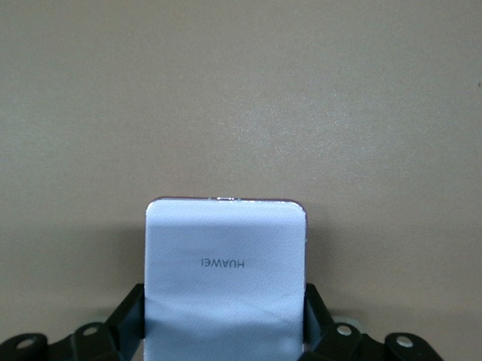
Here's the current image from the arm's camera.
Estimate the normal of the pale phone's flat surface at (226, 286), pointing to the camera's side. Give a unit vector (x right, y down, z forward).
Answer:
(-0.06, -0.01, -1.00)
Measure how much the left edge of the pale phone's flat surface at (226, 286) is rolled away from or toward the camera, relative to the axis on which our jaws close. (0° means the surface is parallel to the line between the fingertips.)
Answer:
3° away.
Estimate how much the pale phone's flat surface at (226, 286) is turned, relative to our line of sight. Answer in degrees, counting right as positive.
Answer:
-7
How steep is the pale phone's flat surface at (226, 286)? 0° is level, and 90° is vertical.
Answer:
1°.
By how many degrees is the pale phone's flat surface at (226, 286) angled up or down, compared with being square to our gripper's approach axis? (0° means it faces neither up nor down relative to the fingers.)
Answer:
5° up.
